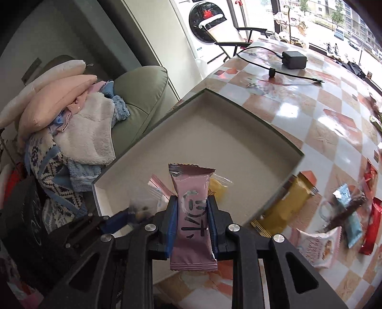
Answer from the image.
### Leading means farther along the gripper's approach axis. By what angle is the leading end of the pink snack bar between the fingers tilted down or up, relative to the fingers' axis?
Up by 54°

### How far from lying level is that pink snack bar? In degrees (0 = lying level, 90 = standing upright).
4°

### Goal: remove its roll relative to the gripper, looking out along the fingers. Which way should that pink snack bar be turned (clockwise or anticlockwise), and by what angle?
Turn it clockwise by 1°

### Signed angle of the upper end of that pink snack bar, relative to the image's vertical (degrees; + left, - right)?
1

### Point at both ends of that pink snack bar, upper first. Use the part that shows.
(191, 163) and (193, 272)

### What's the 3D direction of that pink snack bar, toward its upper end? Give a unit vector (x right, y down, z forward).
(-0.01, -0.91, 0.41)

